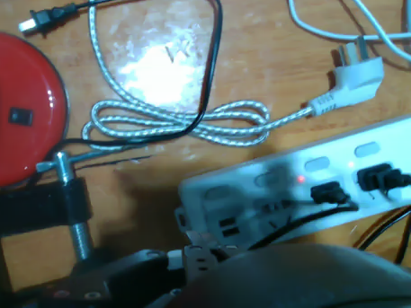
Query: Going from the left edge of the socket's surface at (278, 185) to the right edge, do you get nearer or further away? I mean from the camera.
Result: Further away.
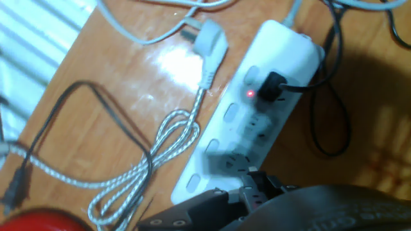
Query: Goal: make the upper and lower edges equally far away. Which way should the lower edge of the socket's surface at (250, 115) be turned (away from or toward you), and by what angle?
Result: Turn it toward me by 7°.
